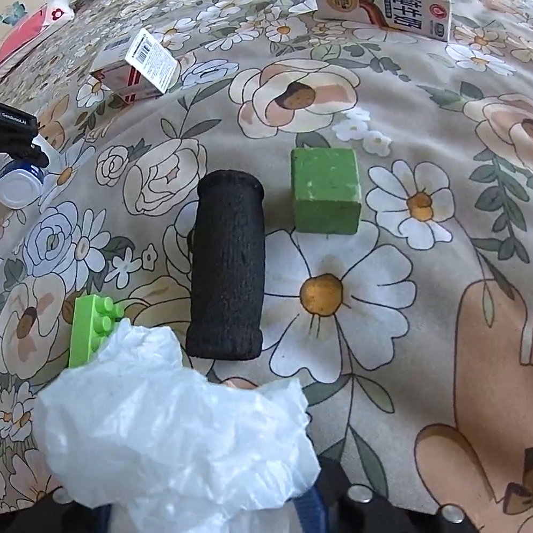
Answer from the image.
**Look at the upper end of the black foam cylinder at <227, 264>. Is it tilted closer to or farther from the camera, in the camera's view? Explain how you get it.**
Ends: upper <227, 169>; lower <225, 360>
Axis, lower to upper (right, down, forward): [-0.01, -0.95, 0.30]
Result: farther

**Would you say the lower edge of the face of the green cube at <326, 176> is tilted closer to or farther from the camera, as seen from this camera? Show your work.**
Normal (right, down, forward): [-0.13, -0.37, -0.92]
Result: closer

